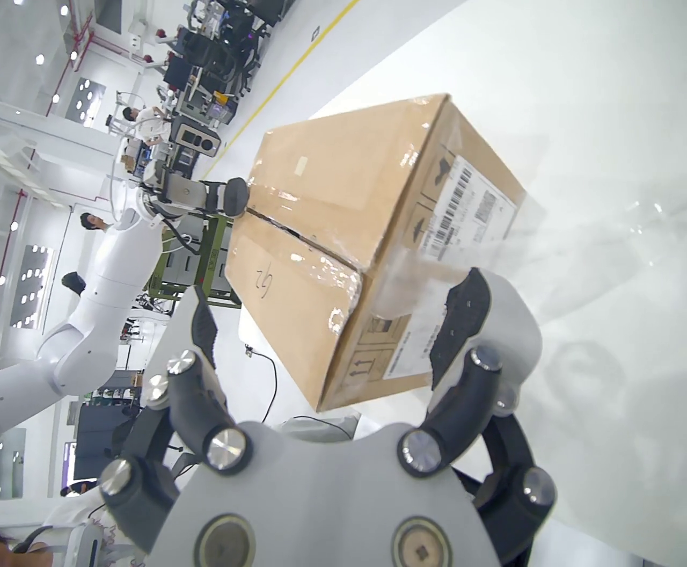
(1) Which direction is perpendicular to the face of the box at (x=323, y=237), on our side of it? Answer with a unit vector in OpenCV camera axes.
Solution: [-0.74, -0.12, -0.66]
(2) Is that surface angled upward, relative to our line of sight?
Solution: Yes.
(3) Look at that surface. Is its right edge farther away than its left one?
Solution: No.
